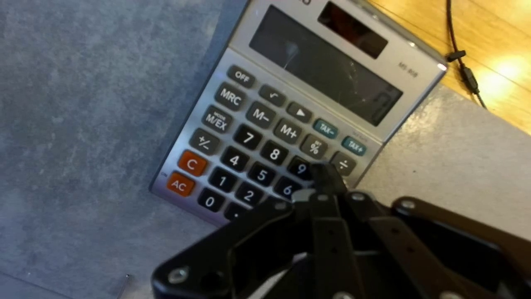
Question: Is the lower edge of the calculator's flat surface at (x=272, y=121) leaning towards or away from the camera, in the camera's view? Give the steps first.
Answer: Normal (right, down, forward): [0.05, 0.24, -0.97]
Result: Away from the camera

